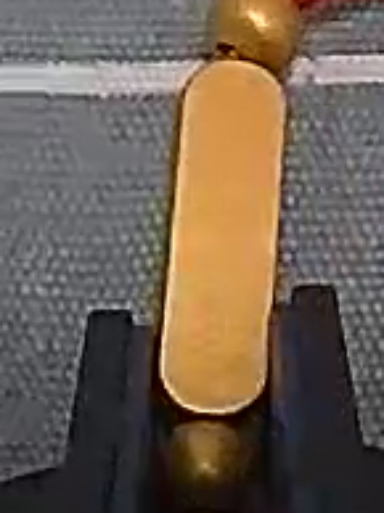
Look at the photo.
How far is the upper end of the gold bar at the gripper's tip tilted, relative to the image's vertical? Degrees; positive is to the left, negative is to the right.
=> -4
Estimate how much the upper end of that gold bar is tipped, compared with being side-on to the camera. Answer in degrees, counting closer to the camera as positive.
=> -28
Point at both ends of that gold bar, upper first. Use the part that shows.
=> (235, 59) and (208, 417)
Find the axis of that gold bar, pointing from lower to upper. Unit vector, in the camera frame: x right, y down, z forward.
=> x=0.08, y=-0.89, z=0.44
